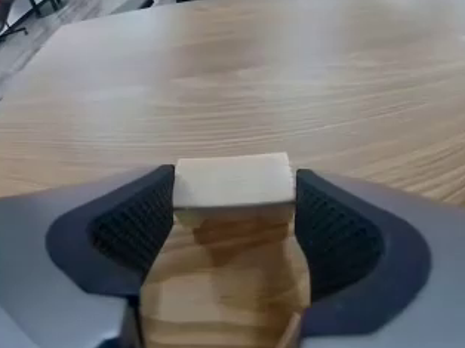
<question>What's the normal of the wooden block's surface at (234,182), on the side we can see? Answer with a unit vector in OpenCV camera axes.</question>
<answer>[-0.09, -0.43, -0.90]</answer>
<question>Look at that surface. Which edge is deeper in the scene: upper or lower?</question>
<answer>upper</answer>
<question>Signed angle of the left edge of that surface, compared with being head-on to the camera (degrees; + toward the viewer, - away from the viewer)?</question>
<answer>-5</answer>
